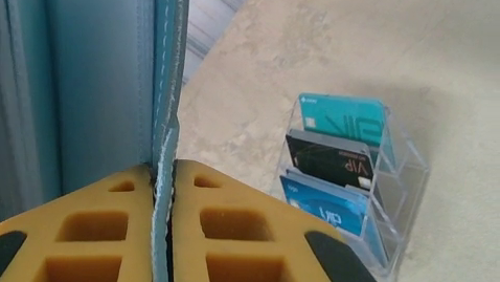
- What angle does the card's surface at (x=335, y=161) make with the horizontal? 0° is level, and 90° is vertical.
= 40 deg
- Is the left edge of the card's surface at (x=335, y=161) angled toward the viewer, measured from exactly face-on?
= no
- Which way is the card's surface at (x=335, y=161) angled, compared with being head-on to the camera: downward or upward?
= downward
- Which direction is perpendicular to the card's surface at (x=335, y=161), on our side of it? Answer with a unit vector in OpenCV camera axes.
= x=-0.78, y=0.24, z=-0.58
